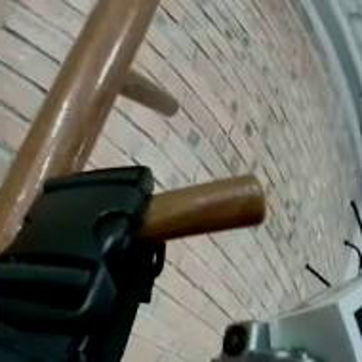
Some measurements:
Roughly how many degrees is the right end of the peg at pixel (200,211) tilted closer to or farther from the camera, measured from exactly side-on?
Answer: 2 degrees farther
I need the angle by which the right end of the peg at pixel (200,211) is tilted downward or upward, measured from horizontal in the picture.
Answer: 11 degrees up
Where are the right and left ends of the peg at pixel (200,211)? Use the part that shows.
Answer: (266,199) and (139,224)
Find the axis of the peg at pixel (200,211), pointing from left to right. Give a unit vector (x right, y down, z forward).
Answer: x=0.97, y=-0.23, z=0.00
